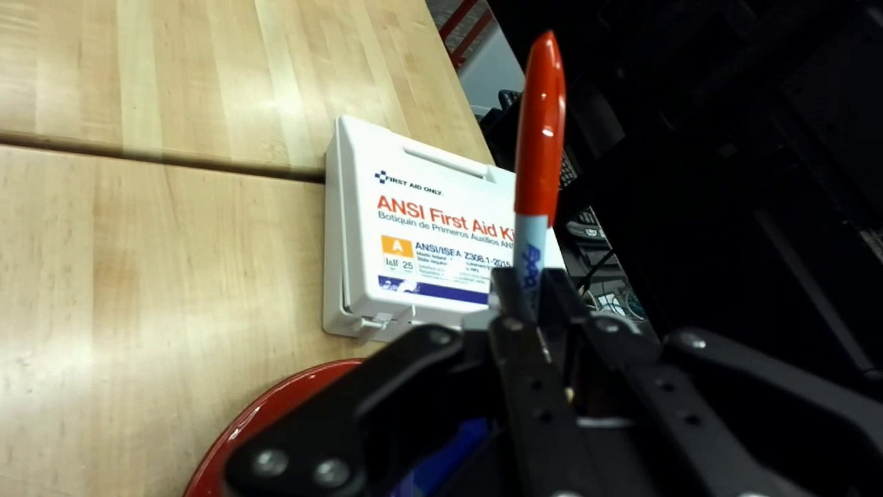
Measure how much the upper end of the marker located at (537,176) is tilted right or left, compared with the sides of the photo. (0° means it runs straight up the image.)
6 deg right
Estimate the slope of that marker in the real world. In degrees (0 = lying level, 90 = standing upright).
38 deg
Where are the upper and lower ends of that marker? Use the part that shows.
(551,31) and (524,310)
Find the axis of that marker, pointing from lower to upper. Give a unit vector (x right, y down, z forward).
(0.08, -0.99, -0.11)
